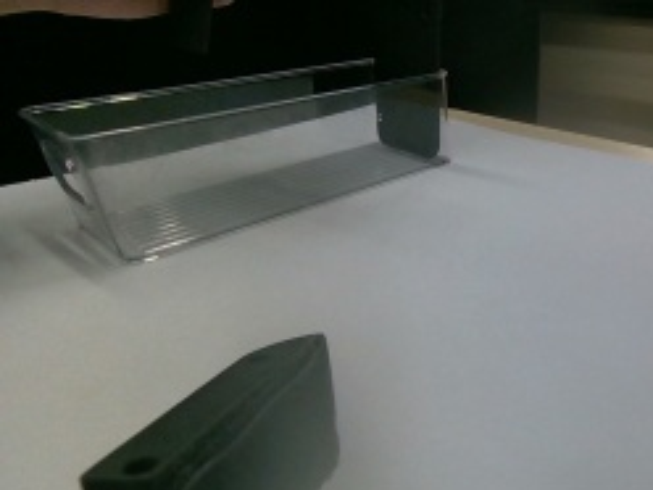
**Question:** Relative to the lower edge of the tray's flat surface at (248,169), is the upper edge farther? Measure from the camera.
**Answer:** no

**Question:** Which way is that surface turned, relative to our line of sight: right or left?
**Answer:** right

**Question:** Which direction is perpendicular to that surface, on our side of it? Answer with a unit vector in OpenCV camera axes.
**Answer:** [0.53, 0.34, -0.78]

